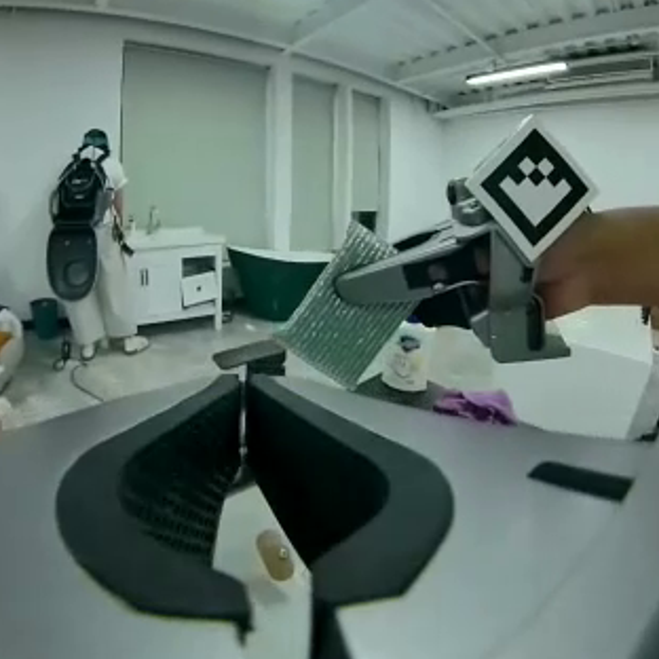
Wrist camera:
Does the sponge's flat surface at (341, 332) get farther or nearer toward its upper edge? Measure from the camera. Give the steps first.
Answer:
Normal (right, down, forward): (-0.03, 0.37, -0.93)
Result: nearer
